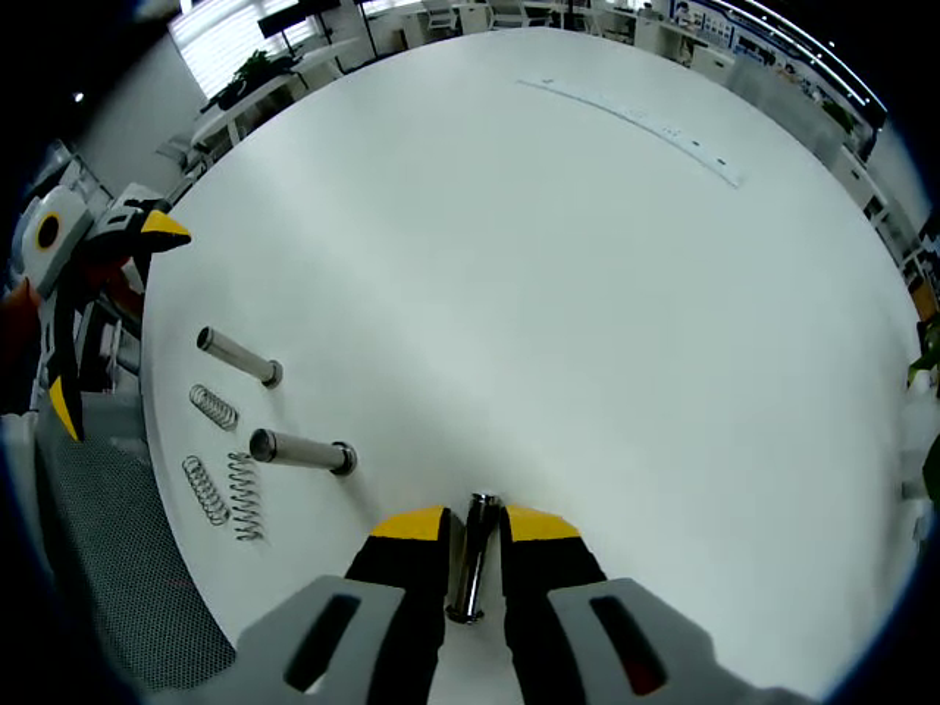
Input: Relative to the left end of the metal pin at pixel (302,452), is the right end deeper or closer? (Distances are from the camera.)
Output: deeper
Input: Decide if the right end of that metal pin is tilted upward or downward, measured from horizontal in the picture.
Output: downward
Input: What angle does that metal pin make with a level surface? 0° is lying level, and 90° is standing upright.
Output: 89°
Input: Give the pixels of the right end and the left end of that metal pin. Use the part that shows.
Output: (356,460) and (249,442)
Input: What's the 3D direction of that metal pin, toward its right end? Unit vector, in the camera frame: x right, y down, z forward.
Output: [0.15, 0.37, 0.92]
